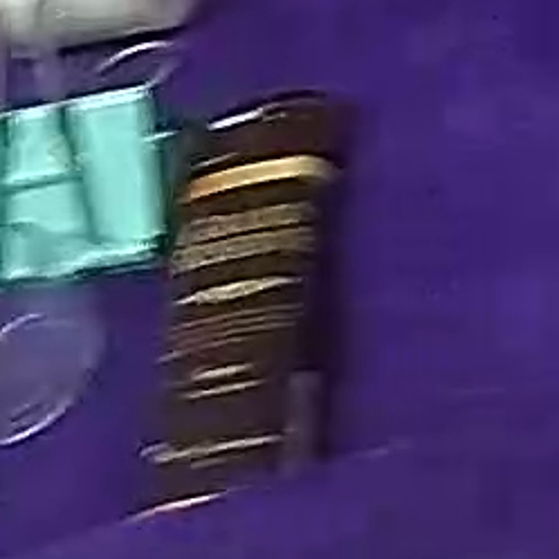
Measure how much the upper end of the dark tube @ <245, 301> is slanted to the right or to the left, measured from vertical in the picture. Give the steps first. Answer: Ends: upper <274, 87>; lower <230, 517>
Result: 6 deg right
